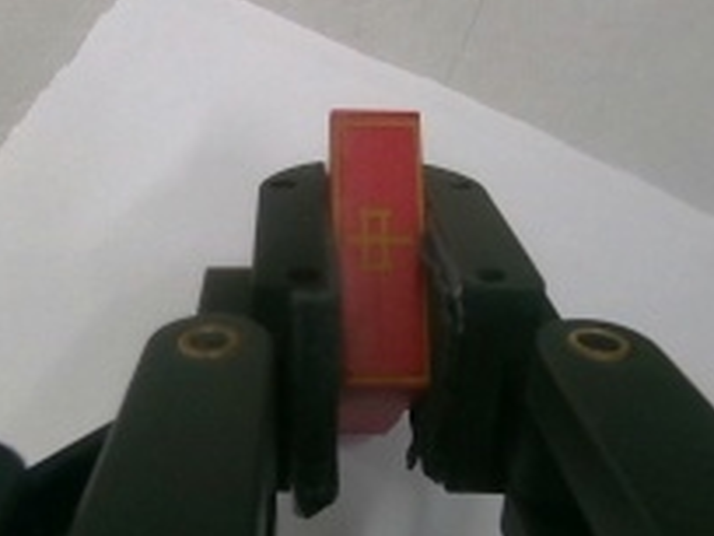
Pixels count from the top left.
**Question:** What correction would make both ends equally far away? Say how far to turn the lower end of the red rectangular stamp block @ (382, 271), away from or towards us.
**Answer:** Turn it away from us by 13°

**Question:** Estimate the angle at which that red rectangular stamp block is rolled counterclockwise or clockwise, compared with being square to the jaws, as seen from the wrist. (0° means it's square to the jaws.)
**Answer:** Counterclockwise by 2°

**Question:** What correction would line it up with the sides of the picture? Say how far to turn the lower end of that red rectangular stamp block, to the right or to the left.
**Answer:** Turn it to the left by 2°

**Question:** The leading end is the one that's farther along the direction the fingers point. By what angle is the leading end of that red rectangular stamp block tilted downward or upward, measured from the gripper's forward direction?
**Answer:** Upward by 62°

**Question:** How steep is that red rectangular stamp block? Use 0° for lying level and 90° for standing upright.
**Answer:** 7°

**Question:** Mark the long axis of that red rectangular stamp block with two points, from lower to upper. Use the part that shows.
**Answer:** (389, 432) and (375, 108)

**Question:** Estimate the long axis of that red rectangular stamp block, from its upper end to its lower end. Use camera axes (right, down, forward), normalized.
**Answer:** [0.04, 0.97, -0.22]

